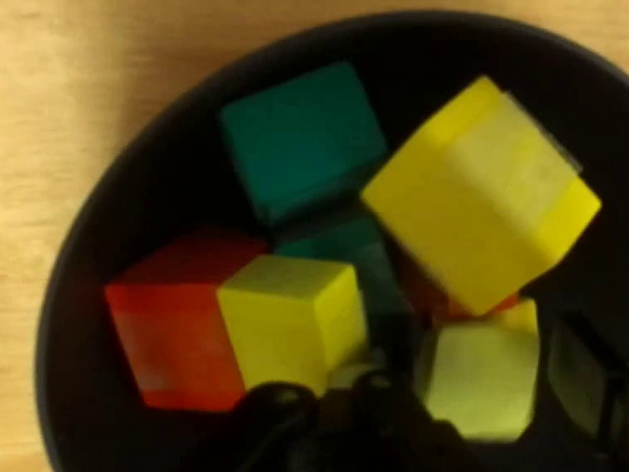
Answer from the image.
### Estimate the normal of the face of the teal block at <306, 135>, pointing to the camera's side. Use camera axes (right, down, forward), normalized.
[-0.09, 0.03, -1.00]

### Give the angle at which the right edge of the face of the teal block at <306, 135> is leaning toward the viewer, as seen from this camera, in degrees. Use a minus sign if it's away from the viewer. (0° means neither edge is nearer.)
6

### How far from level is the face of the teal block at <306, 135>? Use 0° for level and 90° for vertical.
19°.

